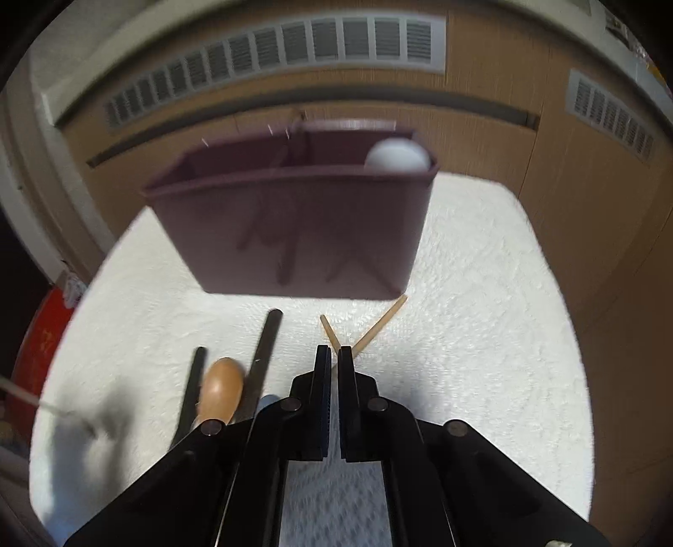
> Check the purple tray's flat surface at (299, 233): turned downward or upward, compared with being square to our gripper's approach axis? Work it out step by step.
Normal (right, down, forward): (-0.08, 0.76, -0.64)
Fingers: (-0.01, -0.21, 0.98)
Result: down
